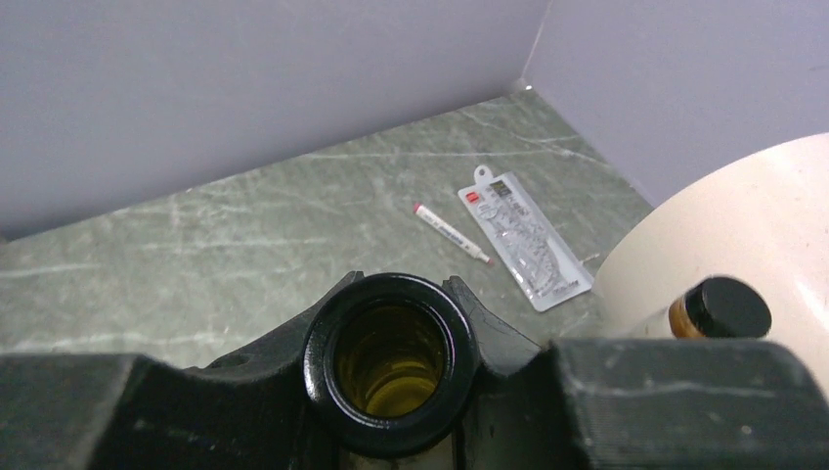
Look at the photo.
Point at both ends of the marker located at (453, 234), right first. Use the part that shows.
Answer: (492, 264) and (414, 205)
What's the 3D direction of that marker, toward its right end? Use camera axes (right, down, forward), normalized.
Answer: [0.76, 0.59, -0.28]
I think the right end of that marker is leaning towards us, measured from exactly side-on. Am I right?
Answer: yes
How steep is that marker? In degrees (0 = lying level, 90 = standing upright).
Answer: 2 deg
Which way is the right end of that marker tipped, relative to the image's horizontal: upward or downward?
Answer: down
